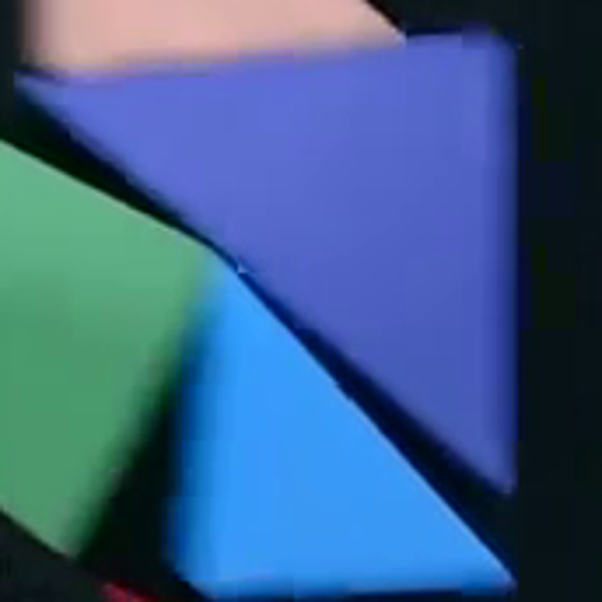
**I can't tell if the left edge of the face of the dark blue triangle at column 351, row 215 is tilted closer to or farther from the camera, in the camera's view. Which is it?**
Closer

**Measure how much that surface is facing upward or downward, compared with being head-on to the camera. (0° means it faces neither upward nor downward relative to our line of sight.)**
Down by 7°

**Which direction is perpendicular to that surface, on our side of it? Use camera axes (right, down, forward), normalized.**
[0.42, 0.16, -0.89]

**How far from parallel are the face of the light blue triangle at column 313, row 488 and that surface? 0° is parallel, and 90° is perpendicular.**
2°

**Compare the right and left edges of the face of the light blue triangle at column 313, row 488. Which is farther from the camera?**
Right

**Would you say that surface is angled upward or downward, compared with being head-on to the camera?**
Down

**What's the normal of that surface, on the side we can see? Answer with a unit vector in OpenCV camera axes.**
[0.39, 0.15, -0.91]

